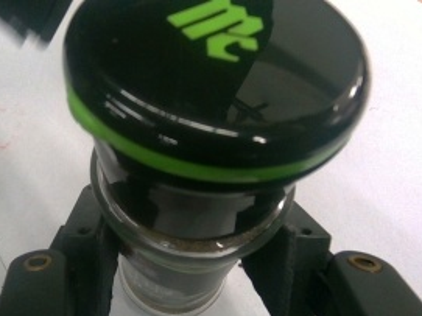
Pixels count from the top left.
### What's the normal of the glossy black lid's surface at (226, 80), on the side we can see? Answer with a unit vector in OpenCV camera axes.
[0.14, -0.57, -0.81]

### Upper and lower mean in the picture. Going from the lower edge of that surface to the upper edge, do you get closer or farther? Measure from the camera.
Farther

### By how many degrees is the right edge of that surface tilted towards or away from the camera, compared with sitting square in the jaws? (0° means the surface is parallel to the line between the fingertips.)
Towards the camera by 1°

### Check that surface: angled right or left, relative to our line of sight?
Right

